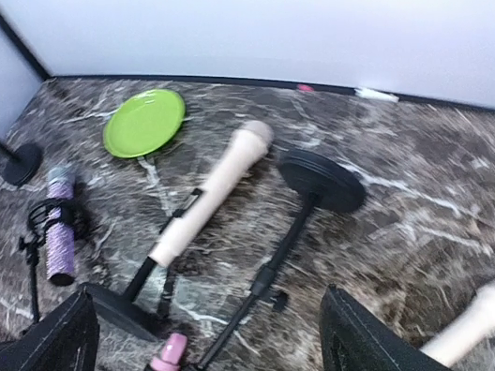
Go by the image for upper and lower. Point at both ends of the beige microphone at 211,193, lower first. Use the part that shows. 158,263 and 264,122
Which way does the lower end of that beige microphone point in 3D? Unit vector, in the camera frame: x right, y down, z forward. [-0.53, 0.76, -0.38]
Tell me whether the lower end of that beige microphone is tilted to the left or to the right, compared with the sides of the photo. Left
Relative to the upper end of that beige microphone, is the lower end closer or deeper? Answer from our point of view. Closer
